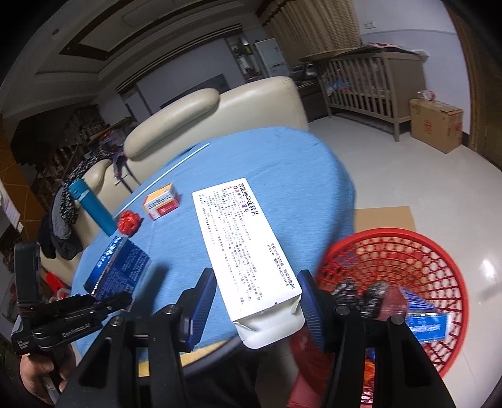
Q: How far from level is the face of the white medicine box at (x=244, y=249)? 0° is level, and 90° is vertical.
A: 24 degrees.
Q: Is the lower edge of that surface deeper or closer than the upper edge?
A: Closer.
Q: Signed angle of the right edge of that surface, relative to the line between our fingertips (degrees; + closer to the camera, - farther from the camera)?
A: 2
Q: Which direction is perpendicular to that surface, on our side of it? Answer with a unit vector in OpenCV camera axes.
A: [-0.04, -0.64, -0.77]
